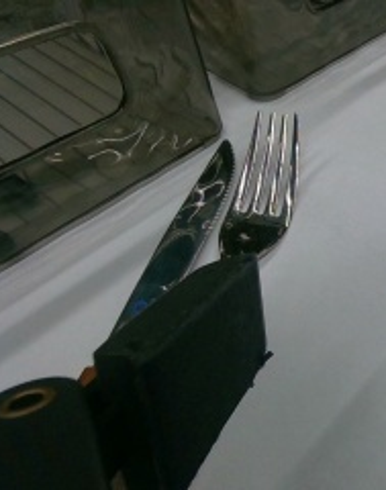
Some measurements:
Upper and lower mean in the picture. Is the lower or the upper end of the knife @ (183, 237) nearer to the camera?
lower
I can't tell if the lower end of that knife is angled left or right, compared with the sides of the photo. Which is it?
left
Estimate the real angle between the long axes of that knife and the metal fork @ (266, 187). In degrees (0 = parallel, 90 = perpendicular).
9°
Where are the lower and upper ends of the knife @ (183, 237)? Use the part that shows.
(122, 335) and (238, 148)
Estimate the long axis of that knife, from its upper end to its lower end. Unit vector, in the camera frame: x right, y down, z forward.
[-0.40, 0.76, -0.52]
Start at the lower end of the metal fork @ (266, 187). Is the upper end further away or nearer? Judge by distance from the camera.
further away
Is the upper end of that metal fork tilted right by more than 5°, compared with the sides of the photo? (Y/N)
Y
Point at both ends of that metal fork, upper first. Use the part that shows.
(286, 112) and (247, 262)
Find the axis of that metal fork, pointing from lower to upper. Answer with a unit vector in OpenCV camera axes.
[0.26, -0.78, 0.56]
